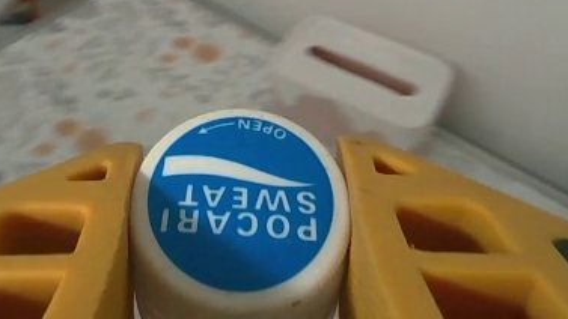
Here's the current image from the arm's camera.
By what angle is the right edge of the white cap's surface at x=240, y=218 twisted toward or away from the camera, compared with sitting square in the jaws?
away from the camera by 2 degrees
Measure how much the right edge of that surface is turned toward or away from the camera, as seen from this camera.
away from the camera by 2 degrees
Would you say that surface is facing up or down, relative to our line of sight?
up
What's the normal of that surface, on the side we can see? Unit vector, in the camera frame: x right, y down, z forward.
[0.08, -0.58, -0.81]
